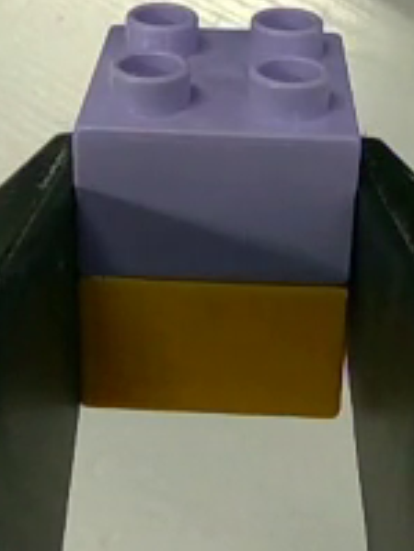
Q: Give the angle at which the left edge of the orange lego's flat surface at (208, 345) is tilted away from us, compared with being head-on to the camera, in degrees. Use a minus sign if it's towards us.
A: -2
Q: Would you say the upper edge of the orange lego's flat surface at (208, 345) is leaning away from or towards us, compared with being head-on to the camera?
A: towards us
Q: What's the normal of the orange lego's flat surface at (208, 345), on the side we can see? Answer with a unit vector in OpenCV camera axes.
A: (0.03, 0.57, -0.82)
